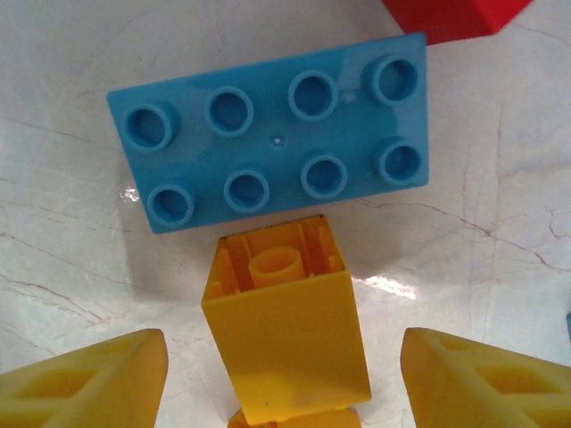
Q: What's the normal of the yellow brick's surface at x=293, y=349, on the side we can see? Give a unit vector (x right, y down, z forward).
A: x=0.08, y=0.37, z=-0.93
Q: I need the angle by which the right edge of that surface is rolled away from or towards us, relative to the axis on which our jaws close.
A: away by 4 deg
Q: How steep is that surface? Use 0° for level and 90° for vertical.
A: 1 deg
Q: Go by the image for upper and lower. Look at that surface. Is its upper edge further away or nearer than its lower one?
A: nearer
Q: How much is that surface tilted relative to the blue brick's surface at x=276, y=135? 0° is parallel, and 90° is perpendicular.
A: 0 deg
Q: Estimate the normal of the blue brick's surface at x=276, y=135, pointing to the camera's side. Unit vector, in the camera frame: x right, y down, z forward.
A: x=0.08, y=0.37, z=-0.93
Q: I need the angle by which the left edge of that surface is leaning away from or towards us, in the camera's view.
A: towards by 3 deg
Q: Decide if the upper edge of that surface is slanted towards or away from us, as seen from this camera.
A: towards
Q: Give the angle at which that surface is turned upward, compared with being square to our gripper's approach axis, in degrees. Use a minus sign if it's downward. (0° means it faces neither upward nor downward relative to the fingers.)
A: 4
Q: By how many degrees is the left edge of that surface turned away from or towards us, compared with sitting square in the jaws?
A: towards by 4 deg
